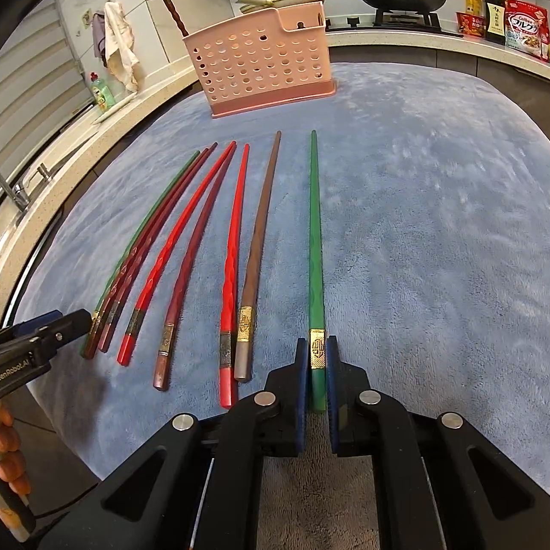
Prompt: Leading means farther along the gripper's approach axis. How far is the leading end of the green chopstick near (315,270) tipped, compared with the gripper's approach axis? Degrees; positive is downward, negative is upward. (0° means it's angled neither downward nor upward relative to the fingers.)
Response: -42

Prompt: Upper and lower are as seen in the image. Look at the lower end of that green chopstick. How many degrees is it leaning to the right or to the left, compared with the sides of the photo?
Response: 1 deg to the right

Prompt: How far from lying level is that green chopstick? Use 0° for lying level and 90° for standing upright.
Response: 2 deg

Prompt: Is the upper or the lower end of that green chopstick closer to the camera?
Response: The lower end

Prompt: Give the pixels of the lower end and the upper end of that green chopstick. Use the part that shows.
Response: (318,411) and (313,130)

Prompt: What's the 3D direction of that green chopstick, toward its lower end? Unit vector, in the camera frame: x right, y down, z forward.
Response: (-0.07, 0.82, -0.56)

